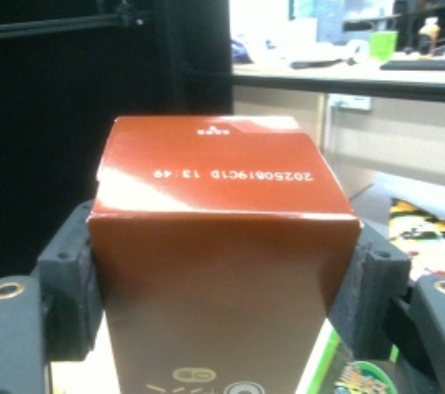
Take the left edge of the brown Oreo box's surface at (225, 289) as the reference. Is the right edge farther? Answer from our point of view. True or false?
True.
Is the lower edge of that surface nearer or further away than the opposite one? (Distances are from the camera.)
Further away.
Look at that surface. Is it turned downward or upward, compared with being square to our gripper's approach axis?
Down.
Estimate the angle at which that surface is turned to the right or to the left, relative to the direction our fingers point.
0°.
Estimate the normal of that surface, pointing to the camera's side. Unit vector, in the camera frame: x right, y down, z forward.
[0.11, 0.52, -0.85]
